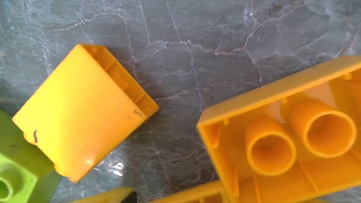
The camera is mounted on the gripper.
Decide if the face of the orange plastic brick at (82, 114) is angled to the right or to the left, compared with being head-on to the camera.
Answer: To the left.
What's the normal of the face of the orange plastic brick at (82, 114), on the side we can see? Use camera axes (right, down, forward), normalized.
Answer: (-0.20, 0.19, -0.96)
